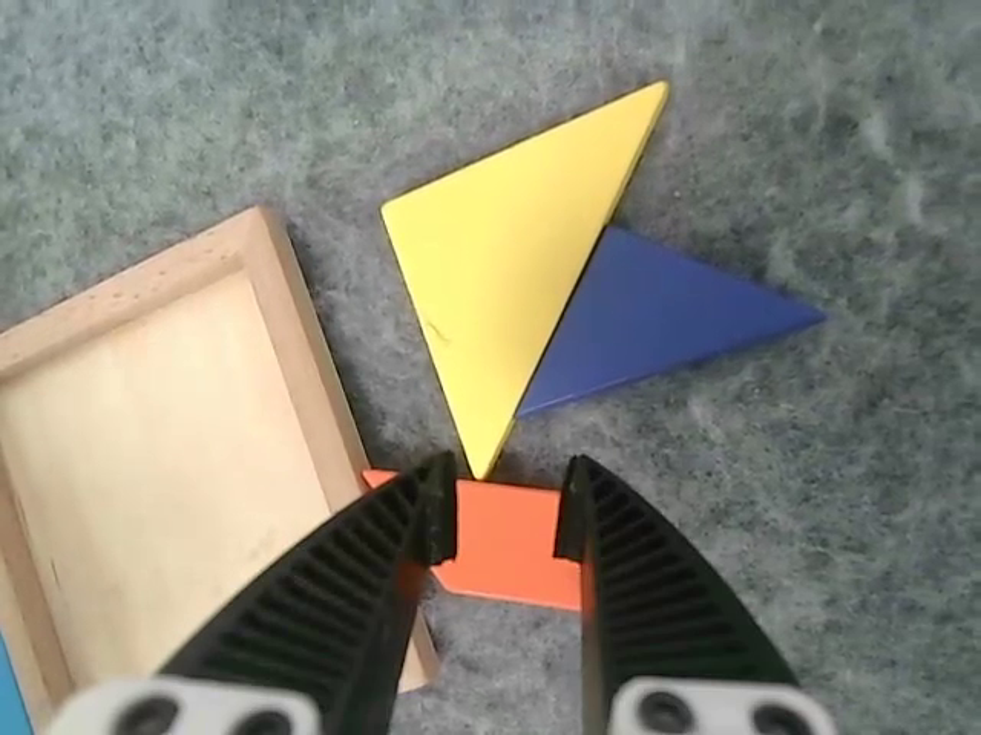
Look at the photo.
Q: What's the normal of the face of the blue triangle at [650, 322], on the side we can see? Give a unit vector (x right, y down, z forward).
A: x=-0.30, y=0.03, z=-0.95
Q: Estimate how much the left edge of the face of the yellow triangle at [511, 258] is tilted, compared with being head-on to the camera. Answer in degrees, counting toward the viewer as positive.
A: -13
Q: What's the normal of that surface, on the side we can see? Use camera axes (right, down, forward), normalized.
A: x=-0.26, y=0.07, z=-0.96
